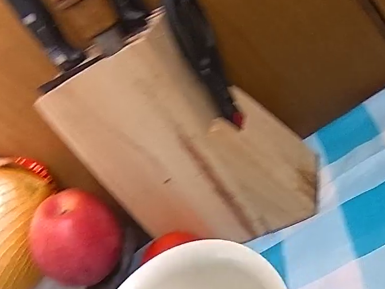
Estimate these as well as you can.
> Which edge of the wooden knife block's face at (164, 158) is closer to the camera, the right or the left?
the right edge
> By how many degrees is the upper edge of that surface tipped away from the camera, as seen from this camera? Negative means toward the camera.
-42
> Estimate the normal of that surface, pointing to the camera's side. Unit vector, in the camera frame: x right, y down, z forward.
x=-0.21, y=0.62, z=-0.76
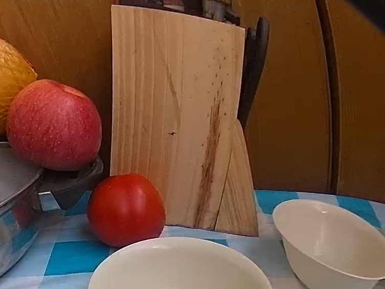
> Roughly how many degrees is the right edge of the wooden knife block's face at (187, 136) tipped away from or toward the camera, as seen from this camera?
5° toward the camera
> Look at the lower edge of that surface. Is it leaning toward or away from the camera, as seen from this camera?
away from the camera
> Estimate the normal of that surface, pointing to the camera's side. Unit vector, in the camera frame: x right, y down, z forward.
x=-0.07, y=0.28, z=-0.96
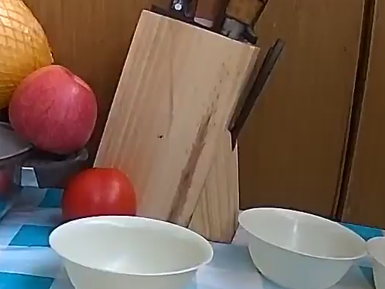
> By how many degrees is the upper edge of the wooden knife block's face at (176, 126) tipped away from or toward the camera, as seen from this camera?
7° toward the camera
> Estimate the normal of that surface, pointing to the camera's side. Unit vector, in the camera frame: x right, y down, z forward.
x=-0.19, y=0.15, z=-0.97
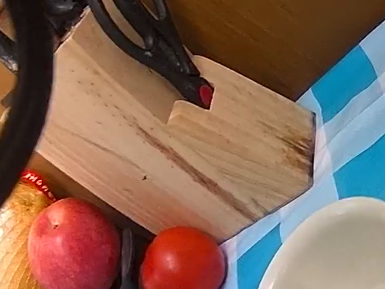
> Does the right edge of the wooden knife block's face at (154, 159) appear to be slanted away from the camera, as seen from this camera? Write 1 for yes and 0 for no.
0
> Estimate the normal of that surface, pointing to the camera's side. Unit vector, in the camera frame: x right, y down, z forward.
x=-0.20, y=0.73, z=-0.65
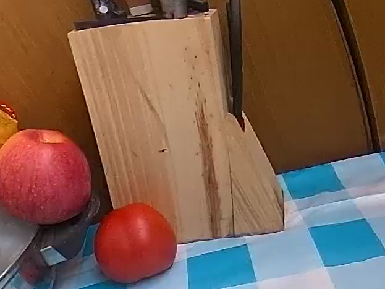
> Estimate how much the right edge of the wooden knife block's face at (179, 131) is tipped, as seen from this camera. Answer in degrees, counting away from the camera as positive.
-10
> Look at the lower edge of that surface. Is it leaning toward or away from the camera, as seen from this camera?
away from the camera
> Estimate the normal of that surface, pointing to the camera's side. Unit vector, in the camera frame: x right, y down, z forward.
x=-0.14, y=0.39, z=-0.91
